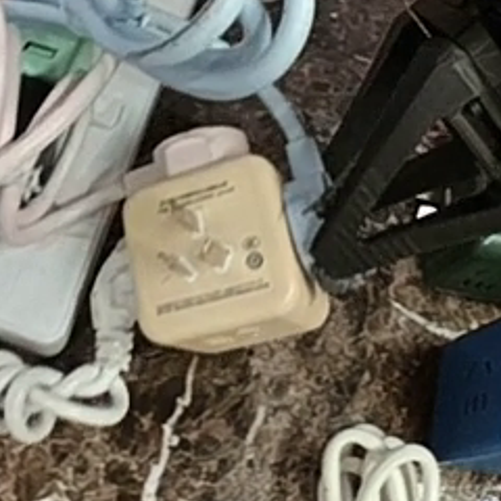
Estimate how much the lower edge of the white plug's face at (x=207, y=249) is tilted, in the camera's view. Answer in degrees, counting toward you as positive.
10
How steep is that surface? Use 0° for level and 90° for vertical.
29°
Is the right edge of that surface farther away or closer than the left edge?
closer
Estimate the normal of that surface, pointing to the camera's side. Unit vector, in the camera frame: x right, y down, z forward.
[-0.24, -0.17, -0.96]
